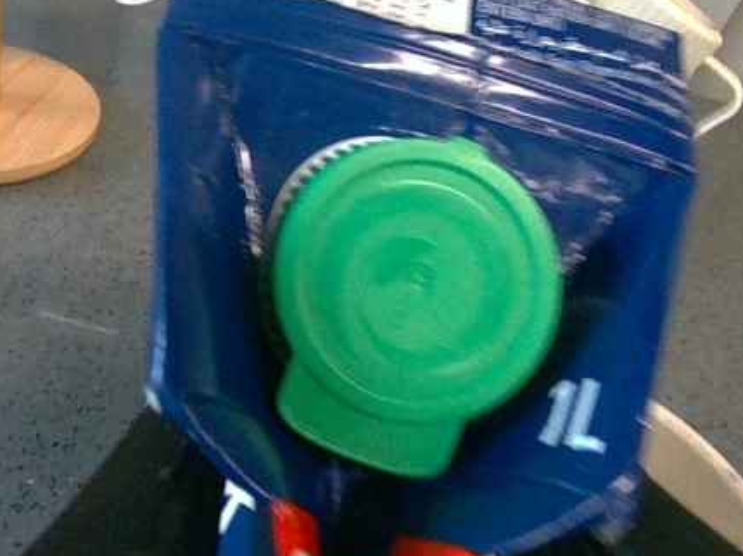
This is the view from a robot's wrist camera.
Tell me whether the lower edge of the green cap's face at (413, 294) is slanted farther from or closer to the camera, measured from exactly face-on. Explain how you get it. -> Normal (right, down, forward): [0.09, 0.18, -0.98]
Result: Farther
